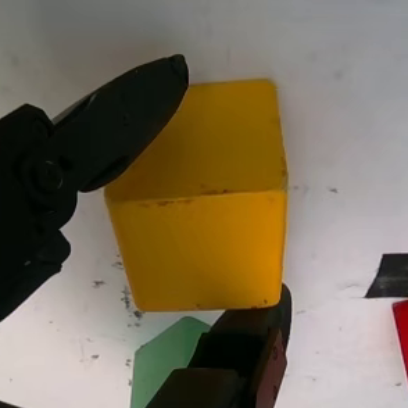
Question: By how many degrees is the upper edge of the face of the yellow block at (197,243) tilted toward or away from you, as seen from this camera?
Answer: 44 deg toward

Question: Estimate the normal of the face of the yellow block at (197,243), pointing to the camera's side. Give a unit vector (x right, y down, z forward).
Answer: x=0.01, y=0.64, z=-0.77

